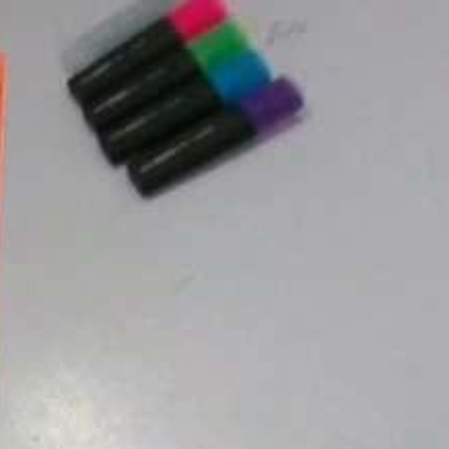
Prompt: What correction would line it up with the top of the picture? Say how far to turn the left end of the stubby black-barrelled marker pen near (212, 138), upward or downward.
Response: turn it 28 deg upward

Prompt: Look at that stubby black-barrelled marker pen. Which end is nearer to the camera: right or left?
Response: the left end

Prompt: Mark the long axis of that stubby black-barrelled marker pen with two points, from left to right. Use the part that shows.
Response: (131, 180) and (299, 93)

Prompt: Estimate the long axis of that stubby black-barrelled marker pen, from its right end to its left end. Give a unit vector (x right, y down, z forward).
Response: (-0.87, 0.41, -0.26)

